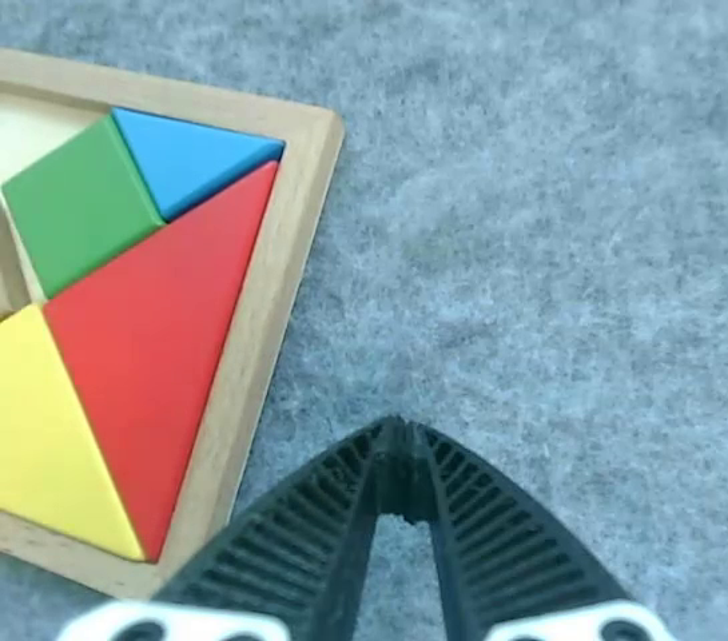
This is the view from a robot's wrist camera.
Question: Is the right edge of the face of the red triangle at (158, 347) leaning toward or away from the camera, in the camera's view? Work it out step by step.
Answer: Normal (right, down, forward): x=-0.27, y=-0.14, z=-0.95
Result: Toward the camera

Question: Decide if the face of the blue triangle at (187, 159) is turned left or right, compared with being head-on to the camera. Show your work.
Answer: Normal (right, down, forward): x=-0.27, y=-0.18, z=-0.95
Result: Left

